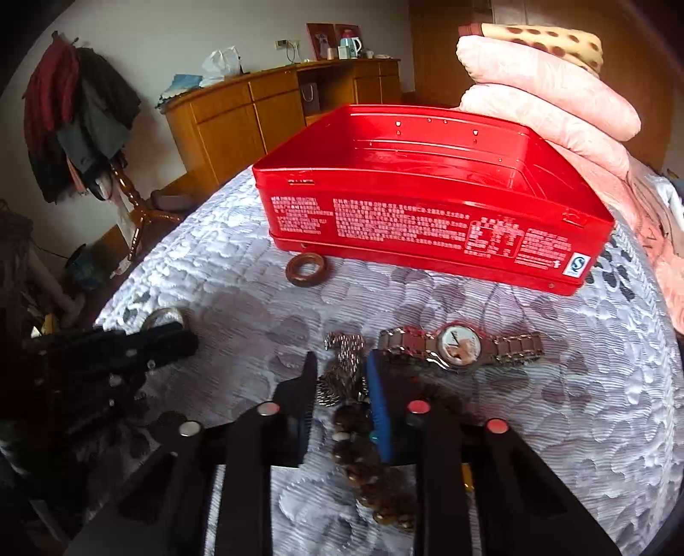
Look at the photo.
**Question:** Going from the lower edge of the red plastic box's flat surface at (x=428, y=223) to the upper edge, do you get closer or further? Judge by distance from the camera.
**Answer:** closer

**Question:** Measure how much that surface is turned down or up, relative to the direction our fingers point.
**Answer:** 37 degrees down

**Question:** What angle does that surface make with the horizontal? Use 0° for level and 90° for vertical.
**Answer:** 90 degrees

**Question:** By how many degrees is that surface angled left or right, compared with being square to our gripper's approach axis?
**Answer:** 21 degrees left

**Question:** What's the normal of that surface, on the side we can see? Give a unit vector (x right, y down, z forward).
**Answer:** [-0.29, 0.72, -0.63]

